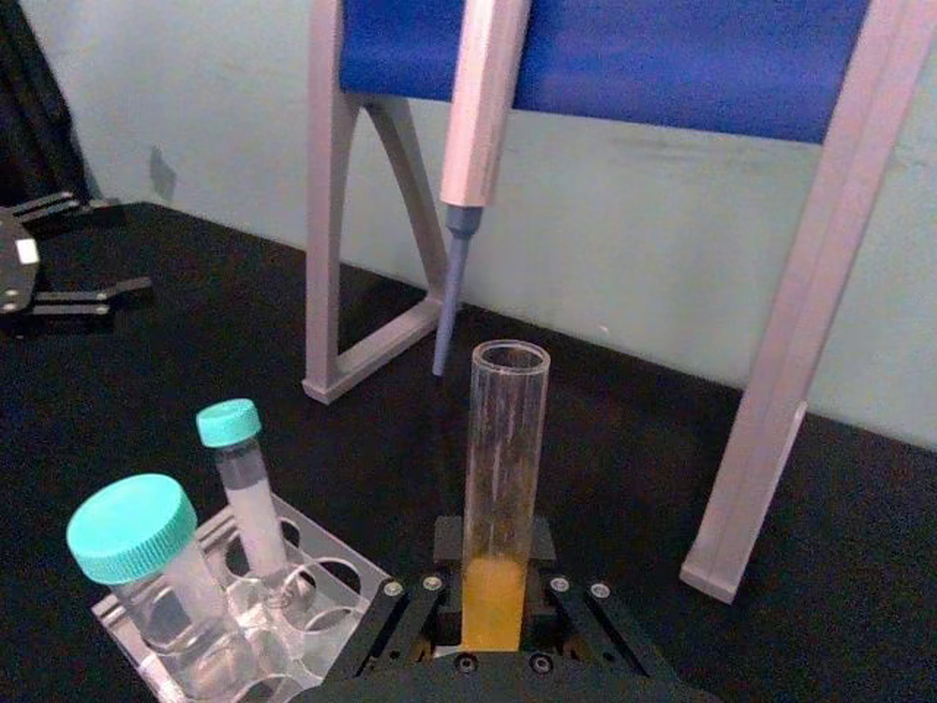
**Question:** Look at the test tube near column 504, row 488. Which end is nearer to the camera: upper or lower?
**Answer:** Upper

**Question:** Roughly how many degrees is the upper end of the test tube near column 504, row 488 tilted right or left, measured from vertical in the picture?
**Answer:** Right by 6°

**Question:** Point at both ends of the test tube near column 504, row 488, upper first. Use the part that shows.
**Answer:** column 519, row 341 and column 487, row 652

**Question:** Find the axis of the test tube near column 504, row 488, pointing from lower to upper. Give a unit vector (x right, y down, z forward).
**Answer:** [0.06, -0.93, -0.37]

